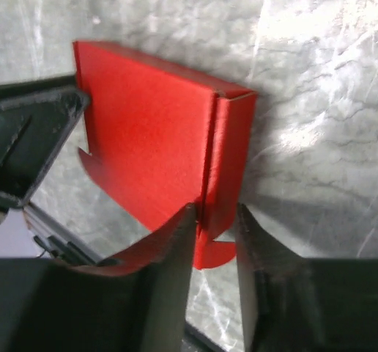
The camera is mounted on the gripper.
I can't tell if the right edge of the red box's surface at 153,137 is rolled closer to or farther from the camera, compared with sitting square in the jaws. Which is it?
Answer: Closer
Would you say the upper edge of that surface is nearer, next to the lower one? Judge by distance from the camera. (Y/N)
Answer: Y
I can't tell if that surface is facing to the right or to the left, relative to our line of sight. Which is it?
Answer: Left
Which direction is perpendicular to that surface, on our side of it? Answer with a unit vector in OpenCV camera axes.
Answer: (-0.74, 0.31, -0.60)
